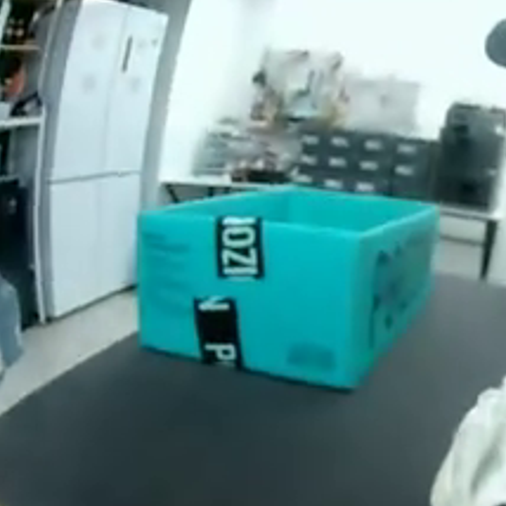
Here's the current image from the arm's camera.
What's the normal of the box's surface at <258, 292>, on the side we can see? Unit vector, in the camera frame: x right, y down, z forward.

x=-0.50, y=0.17, z=-0.85

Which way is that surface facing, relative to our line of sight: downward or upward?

down

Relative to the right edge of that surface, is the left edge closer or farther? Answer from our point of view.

farther

